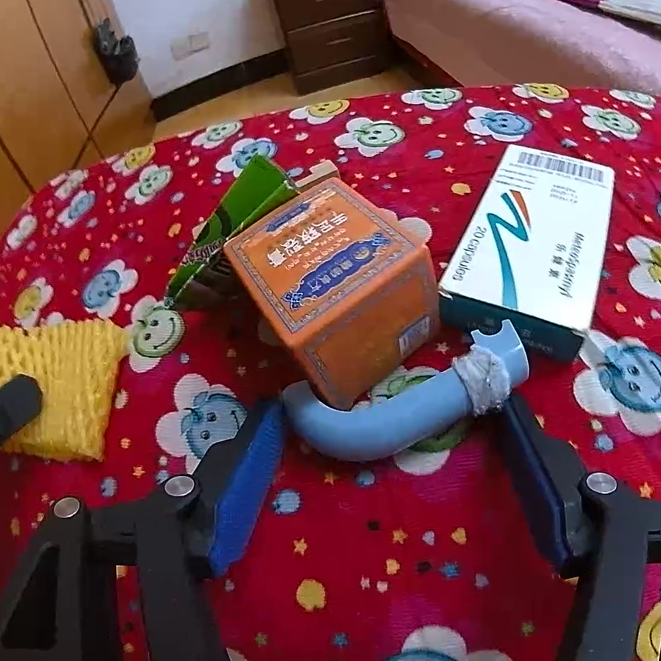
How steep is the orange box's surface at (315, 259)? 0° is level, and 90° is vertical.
2°
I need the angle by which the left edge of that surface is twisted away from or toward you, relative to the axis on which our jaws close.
Away from me by 8°
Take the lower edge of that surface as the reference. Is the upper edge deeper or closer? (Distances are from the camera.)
Deeper
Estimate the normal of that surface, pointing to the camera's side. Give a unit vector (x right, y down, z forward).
x=-0.26, y=-0.50, z=-0.83
